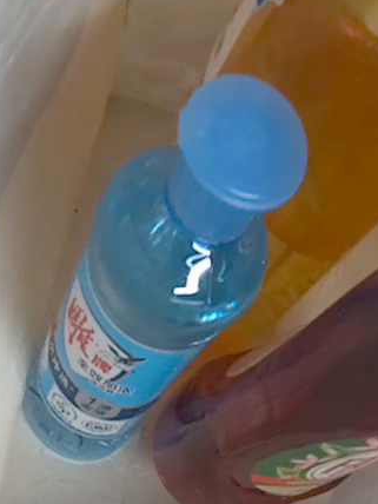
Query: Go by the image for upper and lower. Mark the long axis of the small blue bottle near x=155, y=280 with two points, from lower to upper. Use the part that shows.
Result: x=52, y=450 and x=273, y=87
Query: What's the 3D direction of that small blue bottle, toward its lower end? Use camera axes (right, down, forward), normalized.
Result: x=-0.40, y=0.57, z=0.71
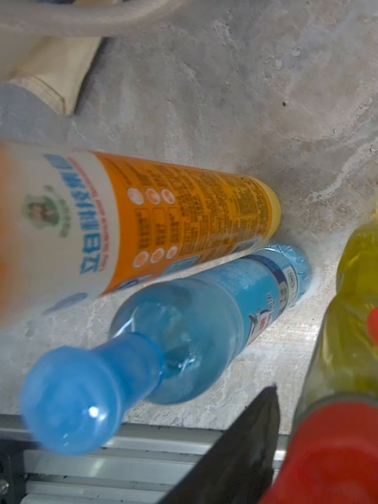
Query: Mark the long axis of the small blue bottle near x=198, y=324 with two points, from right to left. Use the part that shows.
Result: x=304, y=256 and x=30, y=432
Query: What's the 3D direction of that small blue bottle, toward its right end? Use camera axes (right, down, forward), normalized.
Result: x=0.65, y=-0.22, z=0.73
